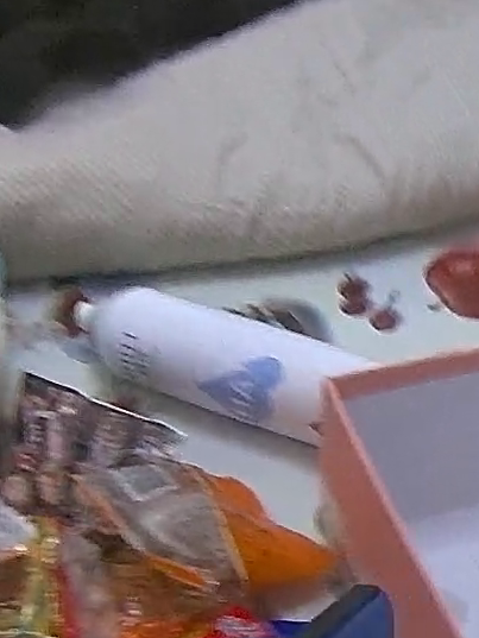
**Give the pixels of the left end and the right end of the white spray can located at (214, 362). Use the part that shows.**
(71, 314) and (360, 410)

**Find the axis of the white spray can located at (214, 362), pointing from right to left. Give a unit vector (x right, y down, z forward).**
(-0.89, -0.28, 0.37)

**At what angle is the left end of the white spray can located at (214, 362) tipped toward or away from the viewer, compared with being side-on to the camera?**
Away by 23 degrees

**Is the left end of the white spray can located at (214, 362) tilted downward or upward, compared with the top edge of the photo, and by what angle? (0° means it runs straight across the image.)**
Up by 18 degrees

